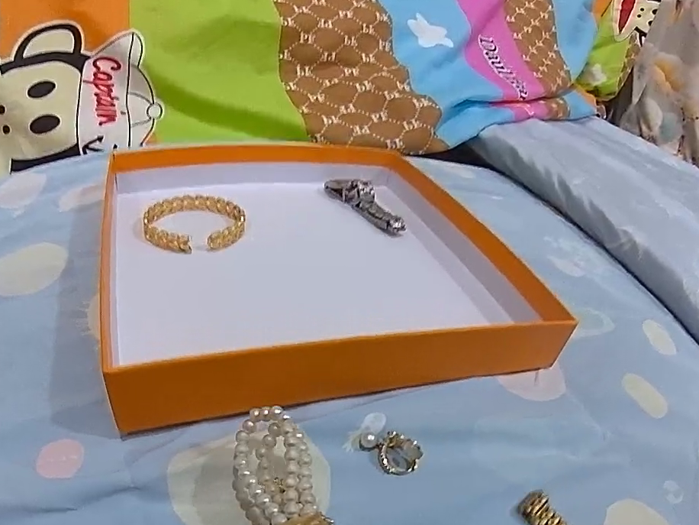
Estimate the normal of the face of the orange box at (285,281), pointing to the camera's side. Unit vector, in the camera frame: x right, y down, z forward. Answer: [0.21, -0.82, -0.53]
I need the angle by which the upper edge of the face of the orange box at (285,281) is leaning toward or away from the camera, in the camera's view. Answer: 54 deg away
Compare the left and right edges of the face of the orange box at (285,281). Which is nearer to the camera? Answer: left
